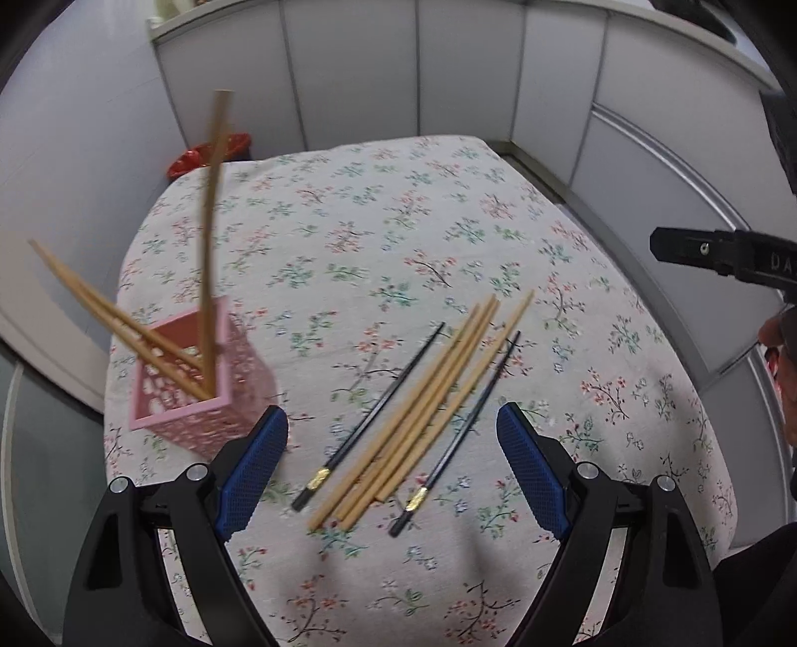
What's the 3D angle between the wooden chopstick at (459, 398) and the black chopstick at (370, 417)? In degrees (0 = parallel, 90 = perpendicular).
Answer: 3 degrees
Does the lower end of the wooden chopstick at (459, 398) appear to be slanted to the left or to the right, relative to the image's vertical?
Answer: To the left
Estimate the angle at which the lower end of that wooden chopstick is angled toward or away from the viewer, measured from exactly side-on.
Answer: Toward the viewer by 27 degrees
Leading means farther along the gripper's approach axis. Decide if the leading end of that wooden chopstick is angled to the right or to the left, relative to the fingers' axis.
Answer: To the right
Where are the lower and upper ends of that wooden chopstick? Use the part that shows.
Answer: (377, 499) and (532, 289)
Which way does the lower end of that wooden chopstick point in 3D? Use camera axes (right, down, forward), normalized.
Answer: x=-0.62, y=0.65, z=-0.44
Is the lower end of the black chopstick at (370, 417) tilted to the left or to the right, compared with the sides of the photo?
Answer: To the left
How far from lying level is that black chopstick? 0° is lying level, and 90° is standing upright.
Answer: 1 degree
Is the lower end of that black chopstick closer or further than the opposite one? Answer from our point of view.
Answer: Closer
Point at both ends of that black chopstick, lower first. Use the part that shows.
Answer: (293, 509) and (444, 322)
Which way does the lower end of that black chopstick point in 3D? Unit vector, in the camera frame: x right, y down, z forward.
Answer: x=-0.58, y=0.67, z=-0.46
